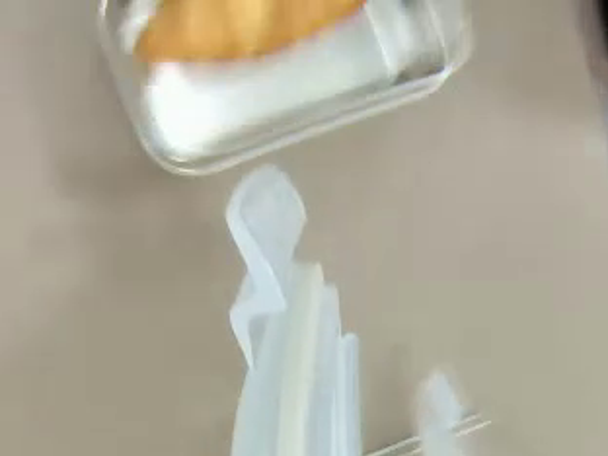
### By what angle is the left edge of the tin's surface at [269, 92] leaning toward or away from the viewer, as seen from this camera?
9° toward

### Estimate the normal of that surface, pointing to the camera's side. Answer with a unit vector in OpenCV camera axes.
x=0.21, y=0.04, z=-0.98

